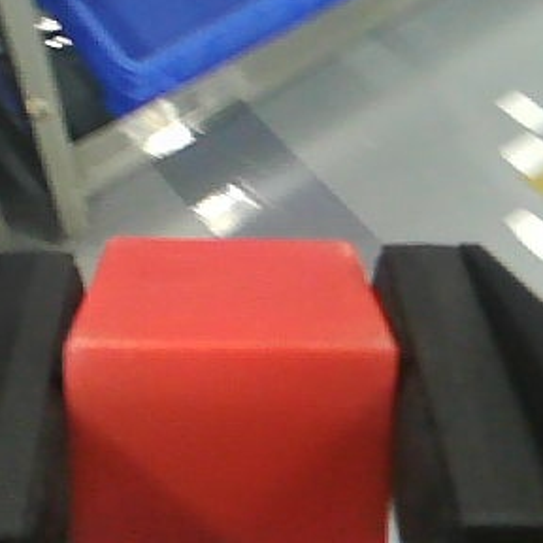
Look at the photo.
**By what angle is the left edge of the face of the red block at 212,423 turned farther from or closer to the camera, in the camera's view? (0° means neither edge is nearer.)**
2° closer

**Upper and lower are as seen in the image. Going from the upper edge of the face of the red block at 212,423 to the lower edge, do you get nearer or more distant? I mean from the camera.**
More distant

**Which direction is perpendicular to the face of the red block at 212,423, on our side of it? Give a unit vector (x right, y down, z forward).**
(0.08, 0.49, -0.87)

